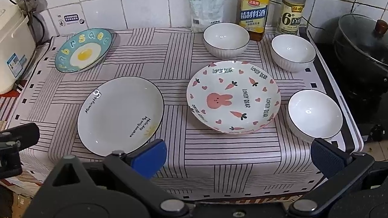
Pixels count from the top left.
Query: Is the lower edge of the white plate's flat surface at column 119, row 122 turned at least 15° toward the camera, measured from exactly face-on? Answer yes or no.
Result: yes
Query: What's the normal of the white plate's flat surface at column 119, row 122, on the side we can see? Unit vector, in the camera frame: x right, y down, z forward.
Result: [-0.05, -0.62, -0.78]
